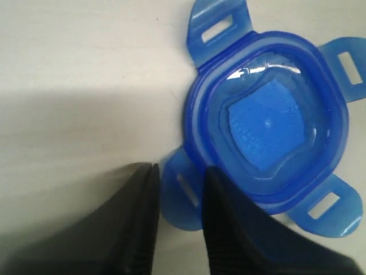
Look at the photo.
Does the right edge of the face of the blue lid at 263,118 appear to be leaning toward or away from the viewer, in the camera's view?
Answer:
Away
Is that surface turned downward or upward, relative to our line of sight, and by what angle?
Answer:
Down by 3 deg
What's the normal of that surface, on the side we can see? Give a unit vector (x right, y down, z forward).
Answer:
[0.28, 0.11, -0.95]
